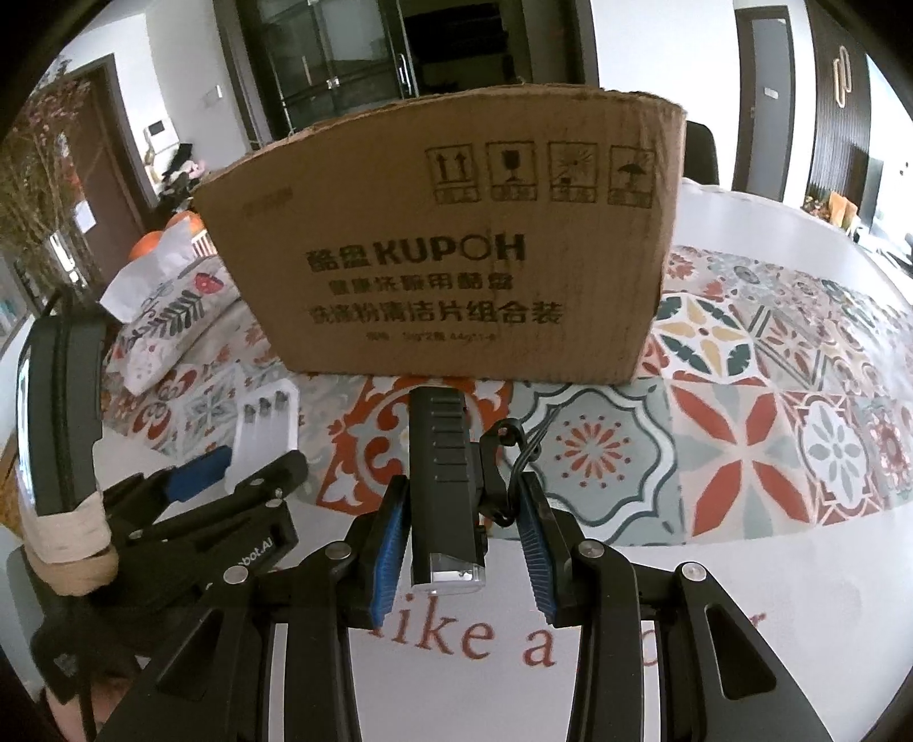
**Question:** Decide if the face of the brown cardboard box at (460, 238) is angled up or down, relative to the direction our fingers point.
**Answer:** down

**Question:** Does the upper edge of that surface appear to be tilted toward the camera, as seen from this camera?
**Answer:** yes

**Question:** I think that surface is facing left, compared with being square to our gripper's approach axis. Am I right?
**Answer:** yes

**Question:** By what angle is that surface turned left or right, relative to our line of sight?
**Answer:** 13 degrees left

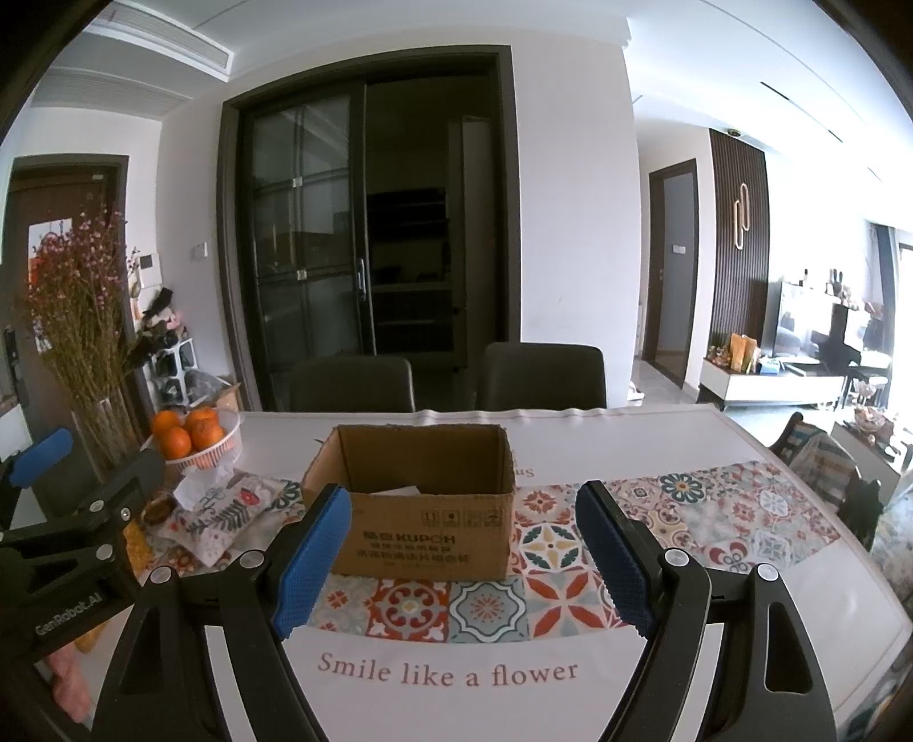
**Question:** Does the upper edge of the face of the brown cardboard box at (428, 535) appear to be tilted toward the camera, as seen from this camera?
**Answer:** yes

